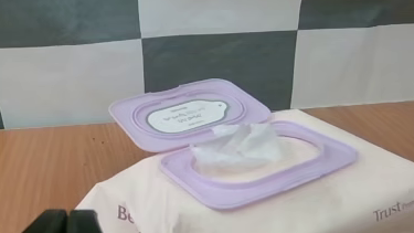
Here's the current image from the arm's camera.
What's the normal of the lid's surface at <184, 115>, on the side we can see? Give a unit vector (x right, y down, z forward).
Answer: [0.07, -0.84, -0.54]
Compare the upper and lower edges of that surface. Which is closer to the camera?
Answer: the lower edge
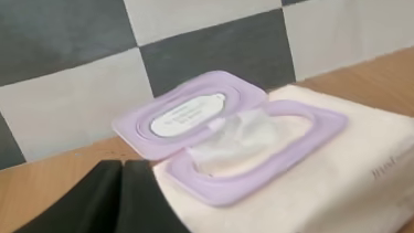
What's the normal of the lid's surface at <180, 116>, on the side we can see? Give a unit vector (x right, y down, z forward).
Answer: [-0.18, -0.80, -0.57]
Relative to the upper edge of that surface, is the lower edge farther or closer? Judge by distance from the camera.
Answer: closer
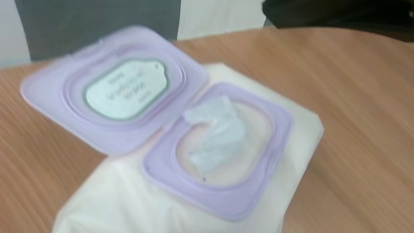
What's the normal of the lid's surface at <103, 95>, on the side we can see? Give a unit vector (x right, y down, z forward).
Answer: [0.31, -0.64, -0.70]
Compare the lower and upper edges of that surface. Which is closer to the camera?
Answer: the lower edge
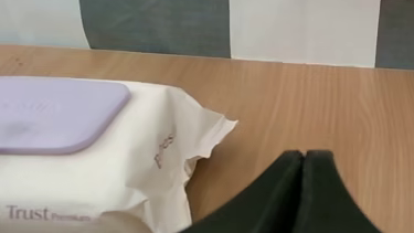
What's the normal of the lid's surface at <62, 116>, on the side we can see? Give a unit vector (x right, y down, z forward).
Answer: [0.06, -0.58, -0.81]
